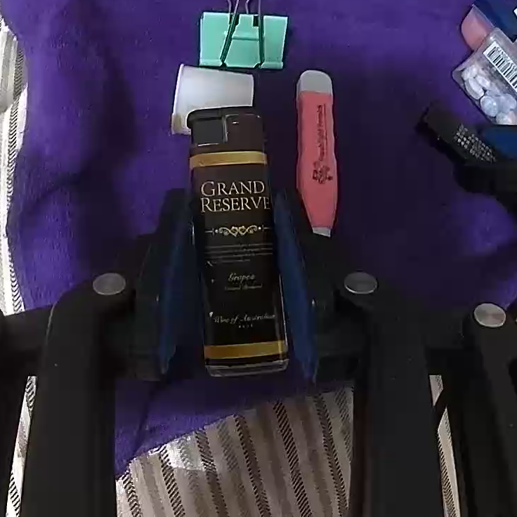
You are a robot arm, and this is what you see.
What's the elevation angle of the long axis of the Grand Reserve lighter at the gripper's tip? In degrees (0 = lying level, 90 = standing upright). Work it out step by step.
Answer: Ends: upper (x=222, y=107); lower (x=249, y=375)
Axis, lower to upper (right, down, forward): x=-0.11, y=-0.99, z=0.11
Up: x=0.18, y=-0.19, z=-0.97
Result: 3 deg
